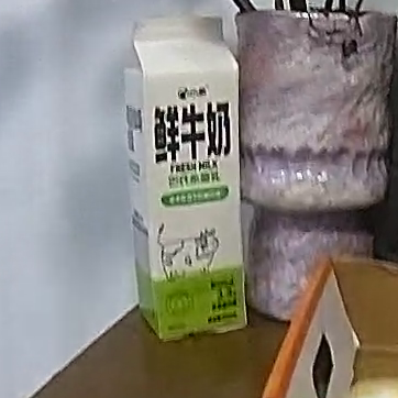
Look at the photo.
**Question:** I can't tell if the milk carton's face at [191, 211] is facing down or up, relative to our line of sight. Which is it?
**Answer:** down

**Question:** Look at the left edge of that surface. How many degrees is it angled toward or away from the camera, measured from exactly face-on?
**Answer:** 15 degrees toward

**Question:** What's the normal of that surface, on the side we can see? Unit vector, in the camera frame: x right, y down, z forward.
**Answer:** [0.26, 0.19, -0.95]

